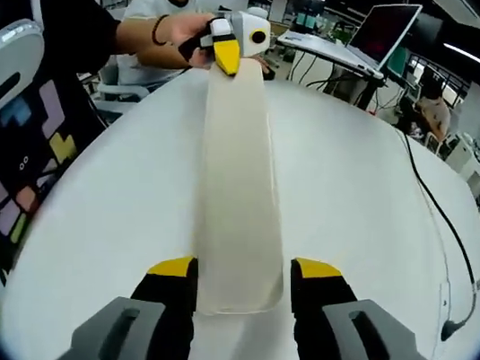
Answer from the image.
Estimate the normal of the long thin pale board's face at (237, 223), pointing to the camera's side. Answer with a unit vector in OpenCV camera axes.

x=0.07, y=-0.42, z=-0.90

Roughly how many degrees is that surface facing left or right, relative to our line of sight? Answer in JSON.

{"direction": "right", "degrees": 3}

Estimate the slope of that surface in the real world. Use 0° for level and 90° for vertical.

14°

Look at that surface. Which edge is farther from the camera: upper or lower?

upper

